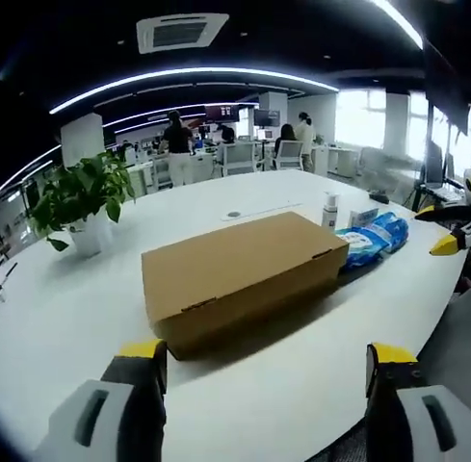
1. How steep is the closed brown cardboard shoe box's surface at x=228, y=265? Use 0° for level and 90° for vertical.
0 deg.
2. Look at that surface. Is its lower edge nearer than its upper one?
Yep.
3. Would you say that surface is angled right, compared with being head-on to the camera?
Nope.
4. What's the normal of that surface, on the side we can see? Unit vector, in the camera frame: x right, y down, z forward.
(-0.09, -0.89, -0.46)
